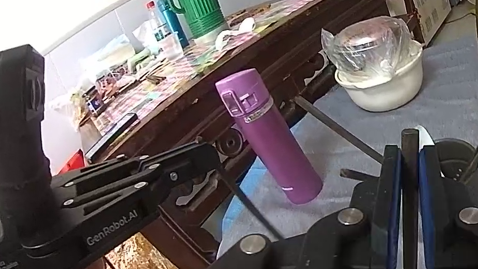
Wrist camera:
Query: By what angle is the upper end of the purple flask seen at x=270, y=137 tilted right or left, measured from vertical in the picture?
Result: Left by 31°.
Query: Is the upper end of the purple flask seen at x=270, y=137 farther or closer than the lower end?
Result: Closer.
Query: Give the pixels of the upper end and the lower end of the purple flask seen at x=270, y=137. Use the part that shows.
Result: x=234, y=71 and x=310, y=200
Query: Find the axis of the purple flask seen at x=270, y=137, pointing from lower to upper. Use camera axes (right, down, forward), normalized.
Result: [-0.49, -0.77, -0.41]
